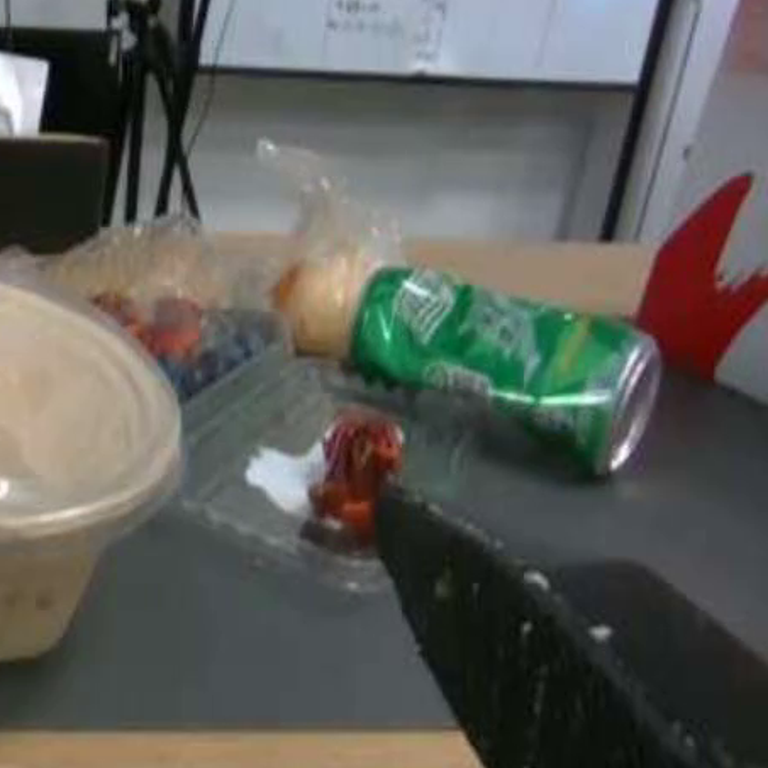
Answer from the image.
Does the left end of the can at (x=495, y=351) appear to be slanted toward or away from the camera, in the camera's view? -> away from the camera
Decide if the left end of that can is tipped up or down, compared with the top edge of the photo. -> up
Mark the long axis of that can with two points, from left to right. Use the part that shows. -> (x=359, y=303) and (x=653, y=407)
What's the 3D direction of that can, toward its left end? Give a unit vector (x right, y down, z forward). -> (-0.78, -0.30, 0.55)
